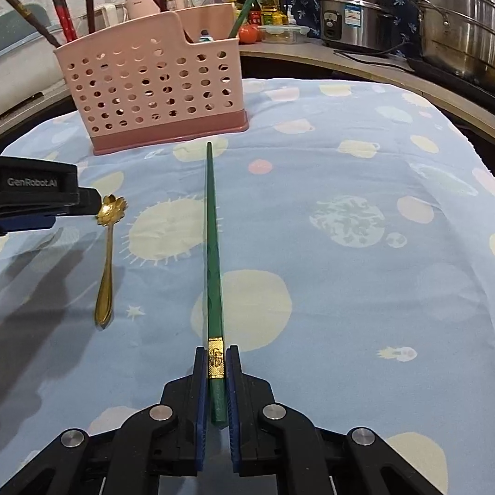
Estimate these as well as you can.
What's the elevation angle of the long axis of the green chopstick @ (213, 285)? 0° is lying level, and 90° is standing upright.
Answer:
3°
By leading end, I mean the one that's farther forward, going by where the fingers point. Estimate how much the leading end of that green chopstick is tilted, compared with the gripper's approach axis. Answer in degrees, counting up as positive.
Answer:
37
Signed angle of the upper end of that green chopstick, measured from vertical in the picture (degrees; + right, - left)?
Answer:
-2
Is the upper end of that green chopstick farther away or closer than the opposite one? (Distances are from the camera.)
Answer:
farther away
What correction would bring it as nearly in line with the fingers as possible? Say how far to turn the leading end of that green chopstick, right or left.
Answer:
turn it right by 3°
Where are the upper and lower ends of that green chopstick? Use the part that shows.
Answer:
(209, 142) and (219, 427)
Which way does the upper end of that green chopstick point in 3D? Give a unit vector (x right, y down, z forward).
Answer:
x=-0.11, y=-0.69, z=0.72
